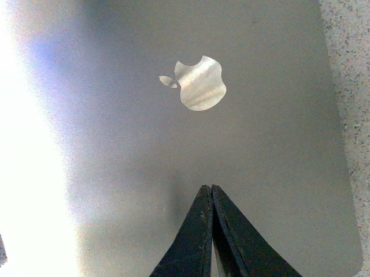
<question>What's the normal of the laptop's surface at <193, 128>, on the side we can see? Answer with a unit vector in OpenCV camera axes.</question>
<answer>(0.33, -0.04, -0.94)</answer>
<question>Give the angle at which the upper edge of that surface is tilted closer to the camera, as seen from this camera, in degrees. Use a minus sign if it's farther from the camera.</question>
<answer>-5</answer>
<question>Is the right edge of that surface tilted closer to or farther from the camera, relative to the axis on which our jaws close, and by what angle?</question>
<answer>19 deg farther from the camera</answer>
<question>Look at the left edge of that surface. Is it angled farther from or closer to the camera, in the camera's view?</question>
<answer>closer to the camera</answer>
